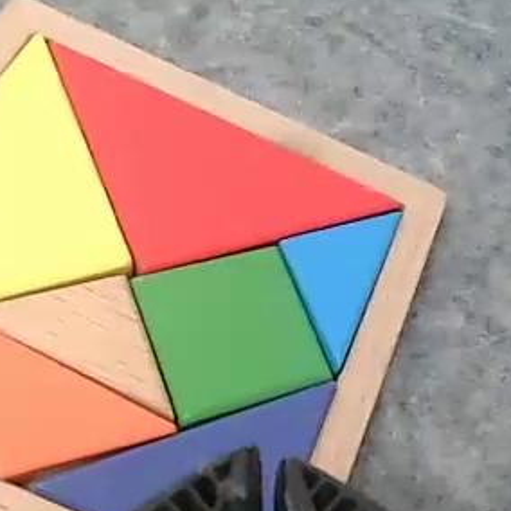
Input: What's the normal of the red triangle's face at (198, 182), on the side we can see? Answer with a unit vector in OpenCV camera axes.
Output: [0.15, -0.47, -0.87]
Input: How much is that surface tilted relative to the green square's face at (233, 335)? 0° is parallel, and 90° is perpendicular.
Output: 1°
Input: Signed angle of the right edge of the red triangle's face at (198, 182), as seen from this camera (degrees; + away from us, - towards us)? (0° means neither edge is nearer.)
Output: 6
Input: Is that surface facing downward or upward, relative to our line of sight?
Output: upward
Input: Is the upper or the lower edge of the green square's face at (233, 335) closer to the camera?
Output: the lower edge
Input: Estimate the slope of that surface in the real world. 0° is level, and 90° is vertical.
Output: 1°
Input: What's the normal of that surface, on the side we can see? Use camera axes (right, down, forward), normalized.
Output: [0.15, -0.49, -0.86]
